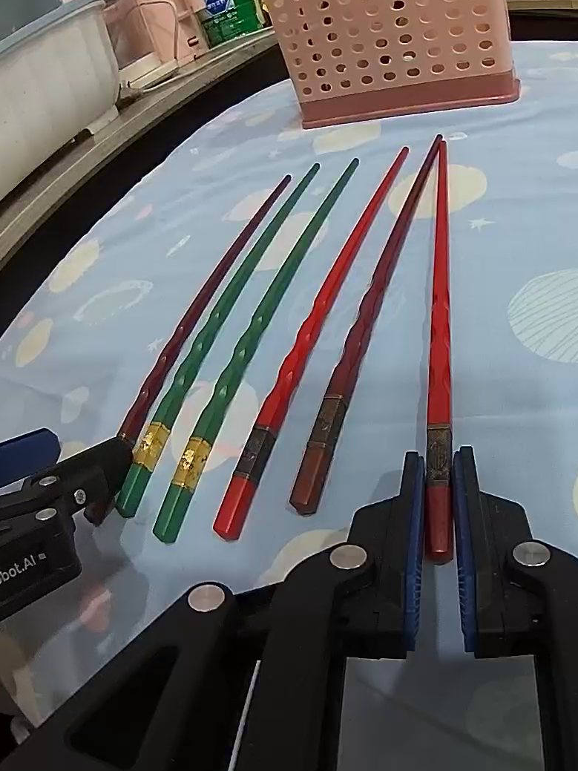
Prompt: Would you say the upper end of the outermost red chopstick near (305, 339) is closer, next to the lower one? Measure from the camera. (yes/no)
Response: no

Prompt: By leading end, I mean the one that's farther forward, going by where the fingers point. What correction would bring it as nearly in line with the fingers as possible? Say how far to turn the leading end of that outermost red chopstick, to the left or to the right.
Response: turn it 13 degrees left

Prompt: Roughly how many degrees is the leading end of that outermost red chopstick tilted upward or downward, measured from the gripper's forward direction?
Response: 36 degrees up

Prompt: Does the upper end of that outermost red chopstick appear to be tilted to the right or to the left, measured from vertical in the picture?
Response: right

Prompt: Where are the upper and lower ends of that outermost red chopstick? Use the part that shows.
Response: (406, 147) and (223, 538)

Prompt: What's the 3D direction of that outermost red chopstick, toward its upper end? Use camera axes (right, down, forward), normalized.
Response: x=0.36, y=-0.80, z=0.47

